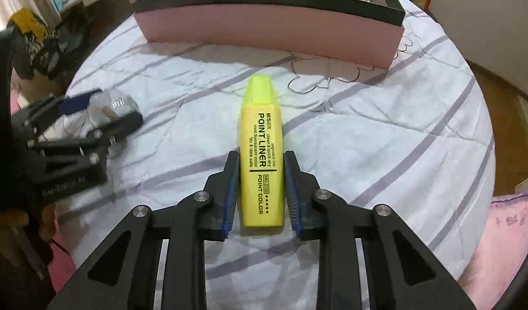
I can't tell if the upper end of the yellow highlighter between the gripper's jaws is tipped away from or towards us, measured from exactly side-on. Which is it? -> away
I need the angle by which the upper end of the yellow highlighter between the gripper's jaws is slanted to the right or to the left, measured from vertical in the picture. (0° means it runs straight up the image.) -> 2° left
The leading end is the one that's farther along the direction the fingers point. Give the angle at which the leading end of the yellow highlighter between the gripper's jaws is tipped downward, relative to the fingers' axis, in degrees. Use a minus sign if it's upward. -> -46
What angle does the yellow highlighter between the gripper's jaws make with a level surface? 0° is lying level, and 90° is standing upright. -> 7°
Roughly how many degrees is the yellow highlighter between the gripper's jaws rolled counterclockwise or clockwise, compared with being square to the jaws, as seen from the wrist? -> 3° CCW
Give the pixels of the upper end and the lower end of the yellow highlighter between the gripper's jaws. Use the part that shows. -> (257, 75) and (263, 232)
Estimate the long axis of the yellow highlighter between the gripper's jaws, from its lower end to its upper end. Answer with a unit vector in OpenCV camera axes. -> [-0.04, -0.96, 0.26]
